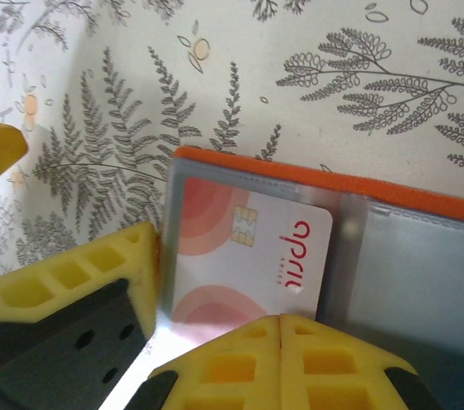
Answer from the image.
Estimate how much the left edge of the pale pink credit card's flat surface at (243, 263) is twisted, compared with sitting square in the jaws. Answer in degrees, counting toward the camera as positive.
-31
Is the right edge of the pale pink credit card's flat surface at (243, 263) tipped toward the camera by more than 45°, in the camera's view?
no
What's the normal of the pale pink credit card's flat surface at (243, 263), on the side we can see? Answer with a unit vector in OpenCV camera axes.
(-0.62, 0.07, -0.78)
